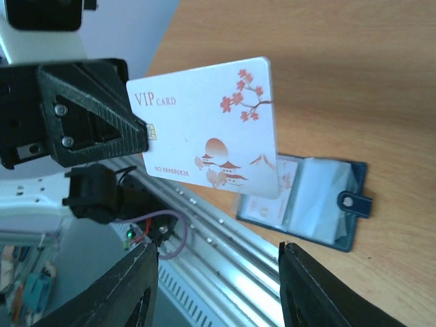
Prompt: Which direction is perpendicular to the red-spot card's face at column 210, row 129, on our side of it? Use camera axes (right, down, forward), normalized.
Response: [-0.59, 0.36, -0.72]

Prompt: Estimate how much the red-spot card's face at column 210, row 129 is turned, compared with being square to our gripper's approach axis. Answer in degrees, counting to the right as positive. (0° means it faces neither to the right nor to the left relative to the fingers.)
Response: -36

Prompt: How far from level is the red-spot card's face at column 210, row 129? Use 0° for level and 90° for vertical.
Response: 36°.

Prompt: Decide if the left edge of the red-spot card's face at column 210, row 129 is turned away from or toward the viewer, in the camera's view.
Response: Away.

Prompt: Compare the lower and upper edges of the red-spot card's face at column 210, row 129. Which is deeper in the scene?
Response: The lower edge.

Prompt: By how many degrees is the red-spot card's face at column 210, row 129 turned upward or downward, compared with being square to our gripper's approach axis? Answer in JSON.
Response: {"direction": "none", "degrees": 0}

